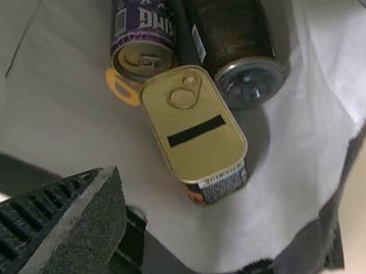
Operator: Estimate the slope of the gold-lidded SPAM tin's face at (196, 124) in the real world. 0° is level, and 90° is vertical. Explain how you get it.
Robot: Normal (right, down, forward): [-0.21, -0.50, -0.84]
Up: [-0.21, -0.49, -0.85]
Result: 1°.
